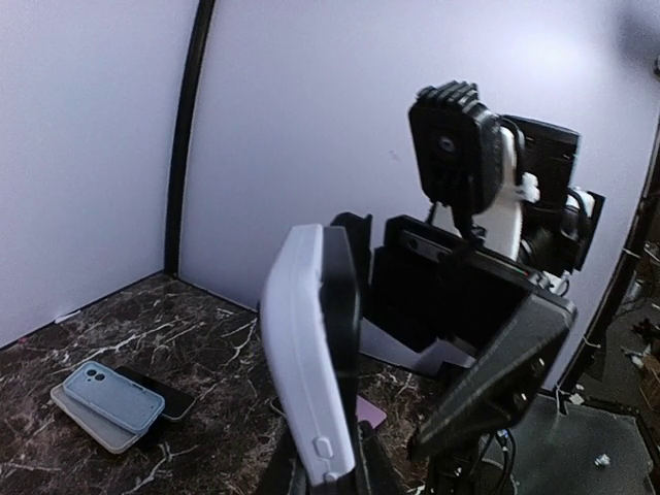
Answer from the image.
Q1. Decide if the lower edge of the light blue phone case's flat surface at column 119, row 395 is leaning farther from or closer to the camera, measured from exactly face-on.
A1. Closer.

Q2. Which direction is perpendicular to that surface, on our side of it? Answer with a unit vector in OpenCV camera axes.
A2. [0.23, -0.92, -0.30]

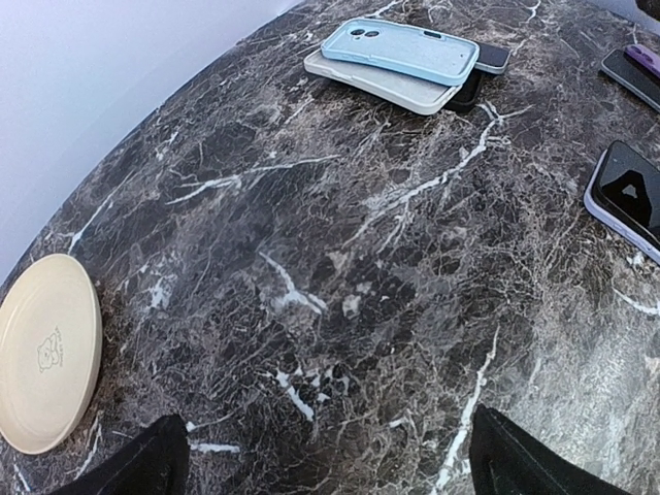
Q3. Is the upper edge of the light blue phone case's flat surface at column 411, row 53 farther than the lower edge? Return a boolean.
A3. True

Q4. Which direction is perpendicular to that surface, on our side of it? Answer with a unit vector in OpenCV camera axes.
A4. [-0.19, -0.47, -0.86]

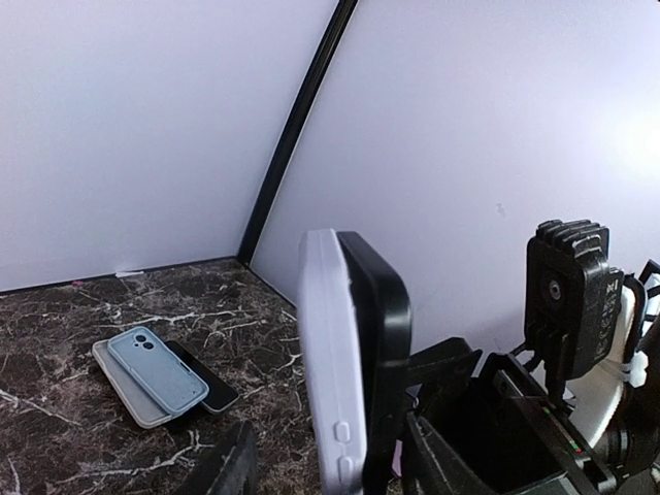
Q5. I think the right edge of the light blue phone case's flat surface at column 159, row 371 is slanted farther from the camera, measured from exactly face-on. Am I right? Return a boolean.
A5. True

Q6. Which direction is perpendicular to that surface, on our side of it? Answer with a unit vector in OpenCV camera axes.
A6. [0.39, -0.87, -0.29]

